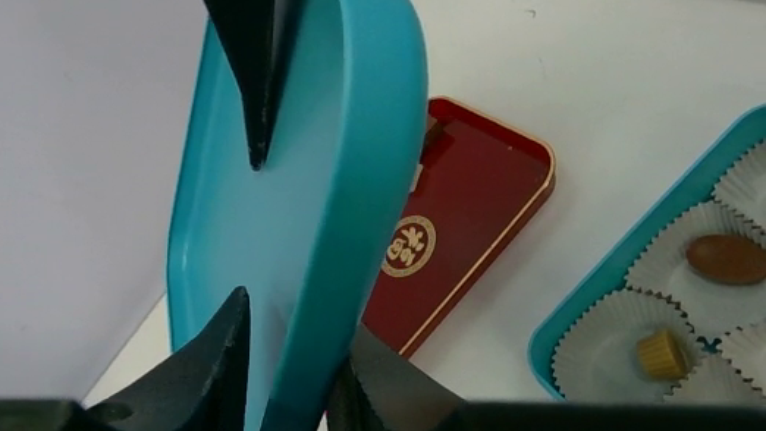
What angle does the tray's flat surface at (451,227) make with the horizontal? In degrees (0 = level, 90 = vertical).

0 deg

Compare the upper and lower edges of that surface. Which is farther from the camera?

the upper edge

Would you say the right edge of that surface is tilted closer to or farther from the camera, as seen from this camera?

closer to the camera

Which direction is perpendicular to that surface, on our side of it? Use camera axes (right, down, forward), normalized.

[-0.58, -0.46, -0.67]

